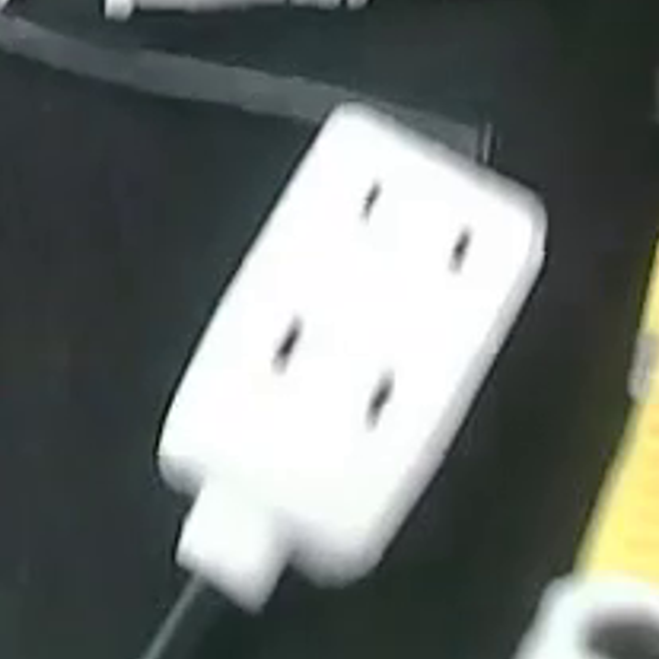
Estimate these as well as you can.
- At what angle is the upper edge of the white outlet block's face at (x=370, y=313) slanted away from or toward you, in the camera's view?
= 16° away
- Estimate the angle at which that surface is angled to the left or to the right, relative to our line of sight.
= 7° right
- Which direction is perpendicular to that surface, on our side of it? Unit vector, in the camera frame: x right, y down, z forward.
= x=0.09, y=-0.26, z=-0.96
